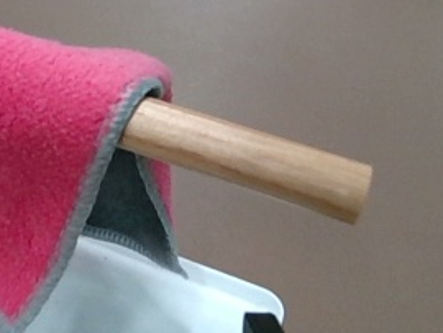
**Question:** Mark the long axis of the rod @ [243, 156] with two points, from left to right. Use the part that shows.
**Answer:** [128, 118] and [367, 198]

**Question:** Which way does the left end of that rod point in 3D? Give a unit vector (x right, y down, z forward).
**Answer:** x=-0.95, y=-0.32, z=0.04

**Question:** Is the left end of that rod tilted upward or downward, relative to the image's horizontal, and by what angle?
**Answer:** 19° up

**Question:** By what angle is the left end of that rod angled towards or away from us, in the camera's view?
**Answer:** 1° away

